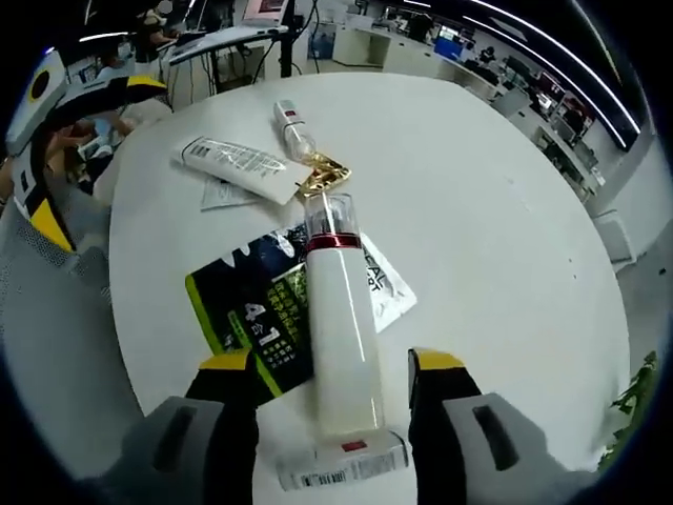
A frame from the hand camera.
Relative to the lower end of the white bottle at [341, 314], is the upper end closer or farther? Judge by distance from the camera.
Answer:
Farther.
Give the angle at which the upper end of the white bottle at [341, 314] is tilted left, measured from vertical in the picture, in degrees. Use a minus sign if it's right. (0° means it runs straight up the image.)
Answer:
6
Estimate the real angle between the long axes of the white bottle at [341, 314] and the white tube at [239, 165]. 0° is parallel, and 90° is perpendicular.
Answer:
63°.
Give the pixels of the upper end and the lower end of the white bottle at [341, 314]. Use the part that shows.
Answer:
[327, 193] and [353, 433]
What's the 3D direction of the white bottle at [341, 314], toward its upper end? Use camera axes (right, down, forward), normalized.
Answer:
x=-0.10, y=-0.91, z=0.41
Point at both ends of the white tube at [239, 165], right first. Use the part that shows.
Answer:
[304, 189] and [175, 145]
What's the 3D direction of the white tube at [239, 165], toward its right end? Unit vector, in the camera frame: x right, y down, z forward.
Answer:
x=0.91, y=0.40, z=0.00
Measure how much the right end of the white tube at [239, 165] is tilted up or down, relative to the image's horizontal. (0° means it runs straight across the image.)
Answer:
Down by 19°.
